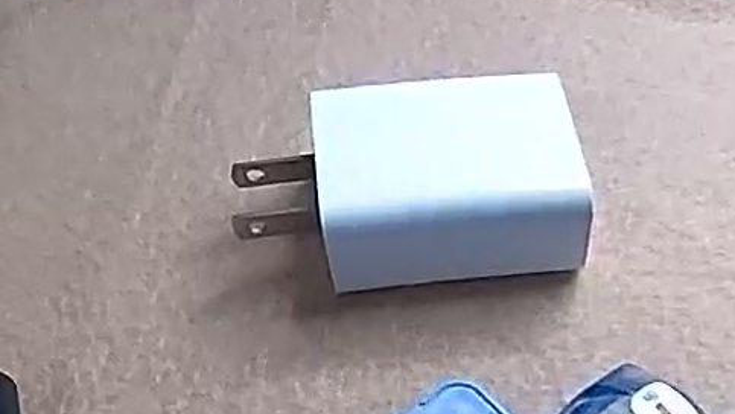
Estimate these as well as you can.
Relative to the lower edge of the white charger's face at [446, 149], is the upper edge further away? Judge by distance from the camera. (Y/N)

Y

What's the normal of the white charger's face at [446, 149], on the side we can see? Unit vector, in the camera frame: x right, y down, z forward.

x=-0.08, y=-0.61, z=-0.79

